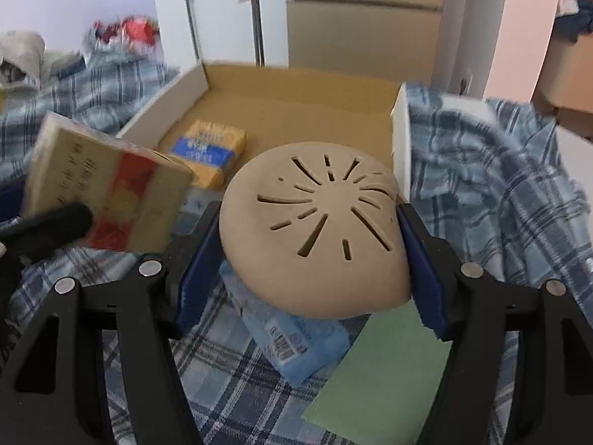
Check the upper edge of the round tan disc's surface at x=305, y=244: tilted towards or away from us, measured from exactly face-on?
Away.
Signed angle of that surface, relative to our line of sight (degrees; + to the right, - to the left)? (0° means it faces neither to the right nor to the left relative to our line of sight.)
5
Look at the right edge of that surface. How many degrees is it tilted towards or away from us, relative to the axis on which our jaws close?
Away by 4°.
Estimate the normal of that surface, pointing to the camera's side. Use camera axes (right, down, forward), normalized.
(0.05, -0.60, -0.80)
